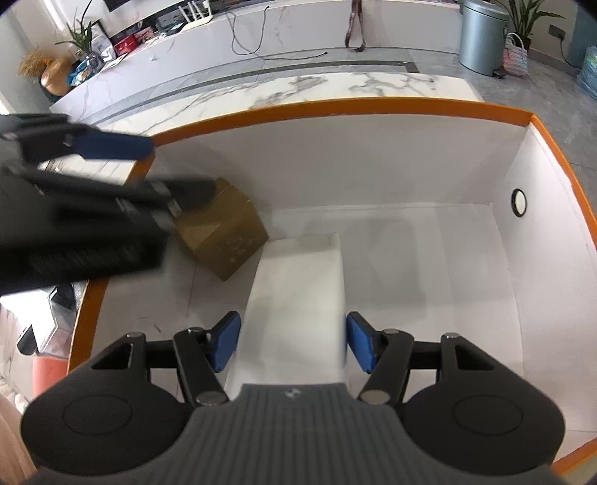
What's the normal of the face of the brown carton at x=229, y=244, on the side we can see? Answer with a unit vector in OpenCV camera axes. x=0.66, y=0.52, z=-0.53
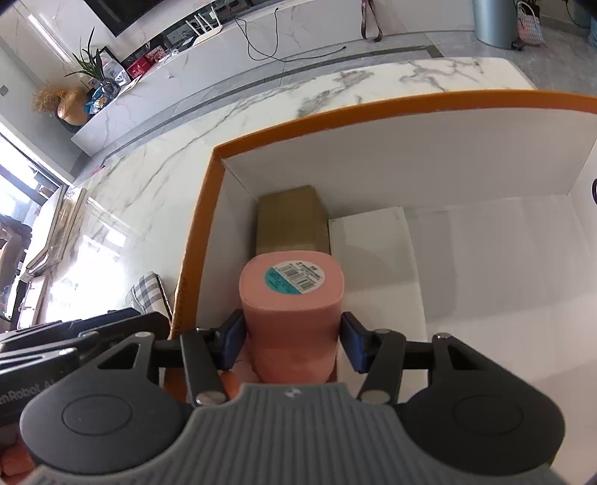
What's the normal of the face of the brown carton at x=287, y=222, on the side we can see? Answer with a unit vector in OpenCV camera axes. x=-0.27, y=-0.44, z=-0.85
